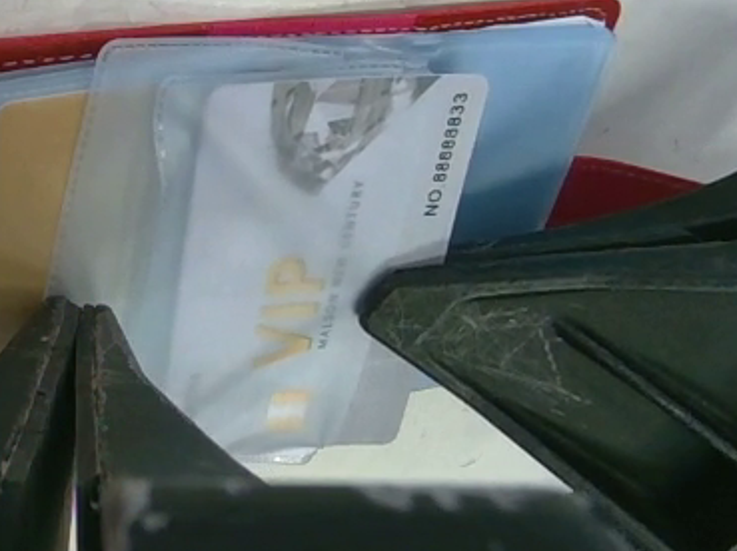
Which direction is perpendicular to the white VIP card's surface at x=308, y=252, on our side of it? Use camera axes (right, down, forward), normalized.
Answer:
[0.51, 0.53, -0.68]
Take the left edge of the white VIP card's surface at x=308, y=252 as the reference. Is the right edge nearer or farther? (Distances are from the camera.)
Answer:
farther
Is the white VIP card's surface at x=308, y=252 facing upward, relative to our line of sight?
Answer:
no
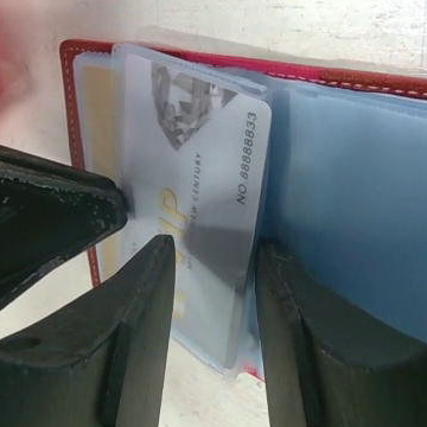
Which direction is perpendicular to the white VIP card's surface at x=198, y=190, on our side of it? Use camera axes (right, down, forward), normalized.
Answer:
[-0.65, 0.32, -0.69]
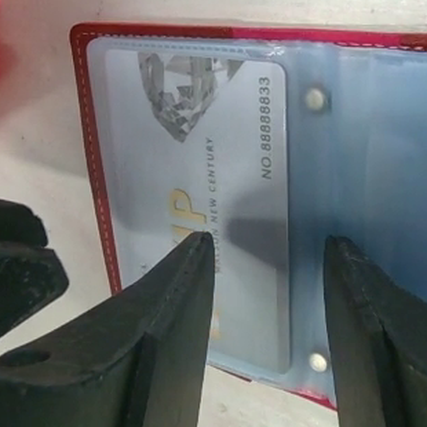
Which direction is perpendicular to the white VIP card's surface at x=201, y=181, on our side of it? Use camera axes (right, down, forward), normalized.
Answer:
[-0.63, 0.34, -0.70]
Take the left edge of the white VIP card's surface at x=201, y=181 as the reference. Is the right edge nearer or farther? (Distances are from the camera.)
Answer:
nearer
